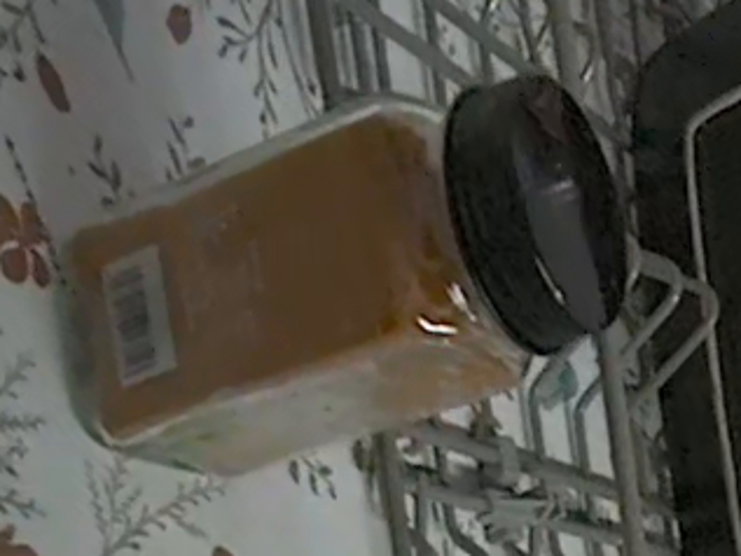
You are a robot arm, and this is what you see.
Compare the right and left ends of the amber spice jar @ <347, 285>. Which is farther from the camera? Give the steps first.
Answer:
Ends: left <69, 383>; right <617, 190>
Axis, right to left (right, down, forward): x=-0.85, y=0.30, z=0.44
Result: Left.
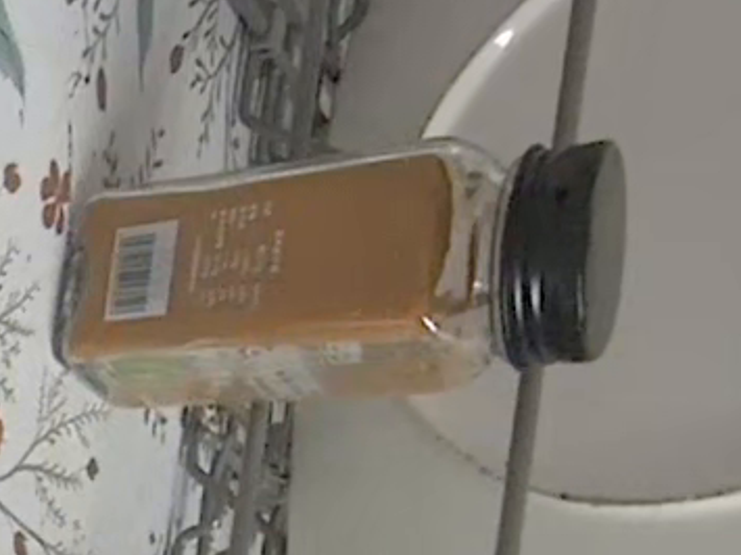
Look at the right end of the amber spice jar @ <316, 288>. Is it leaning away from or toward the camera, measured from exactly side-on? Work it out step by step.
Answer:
Ends: right <622, 253>; left <61, 317>
Axis, left to right (right, down, forward): x=0.98, y=-0.04, z=-0.21
Result: Toward.
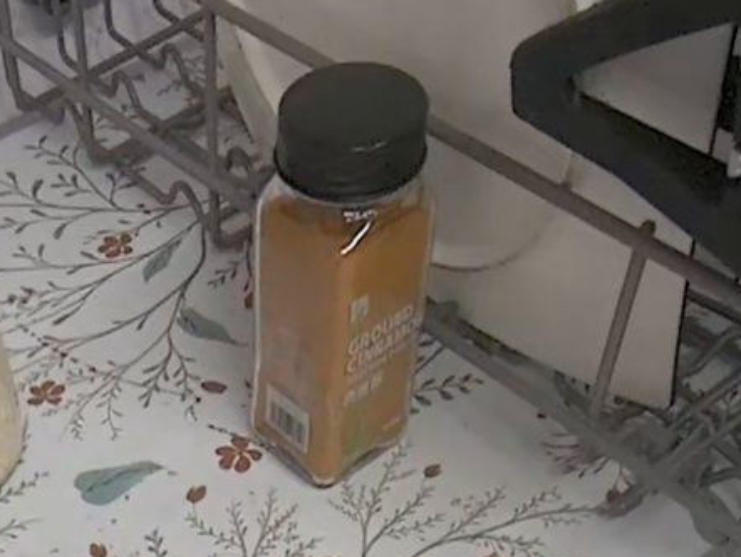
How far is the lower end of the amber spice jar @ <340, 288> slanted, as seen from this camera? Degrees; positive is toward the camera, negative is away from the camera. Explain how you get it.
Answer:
Ends: lower <323, 483>; upper <360, 62>
Axis, upper to lower (right, down, forward): x=-0.07, y=0.88, z=0.46
Result: -29
